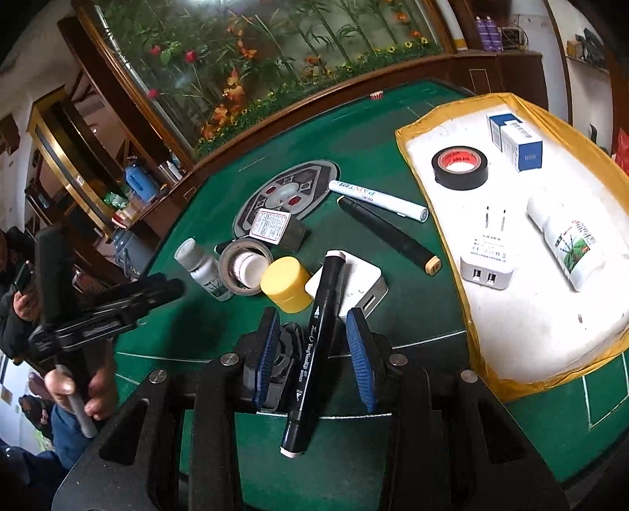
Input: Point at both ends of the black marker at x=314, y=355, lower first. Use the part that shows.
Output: x=286, y=456 and x=338, y=250
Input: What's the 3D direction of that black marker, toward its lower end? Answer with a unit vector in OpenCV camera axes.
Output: (-0.23, 0.88, -0.42)
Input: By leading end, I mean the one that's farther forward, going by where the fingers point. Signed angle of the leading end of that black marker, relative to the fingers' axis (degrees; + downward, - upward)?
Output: -50
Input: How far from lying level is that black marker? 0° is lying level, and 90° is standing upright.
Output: 10°
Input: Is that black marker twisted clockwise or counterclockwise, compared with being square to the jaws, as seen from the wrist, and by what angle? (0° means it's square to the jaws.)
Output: clockwise by 17°
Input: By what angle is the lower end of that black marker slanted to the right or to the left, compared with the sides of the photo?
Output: to the left by 14°
